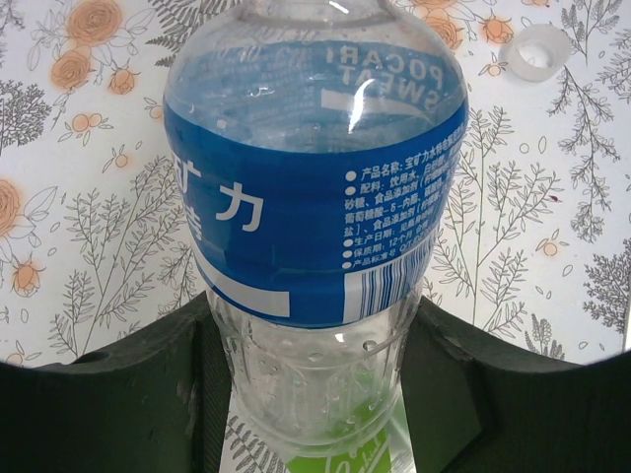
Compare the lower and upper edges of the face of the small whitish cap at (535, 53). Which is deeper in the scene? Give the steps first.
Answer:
Normal (right, down, forward): (-0.05, -0.23, -0.97)
Result: The upper edge
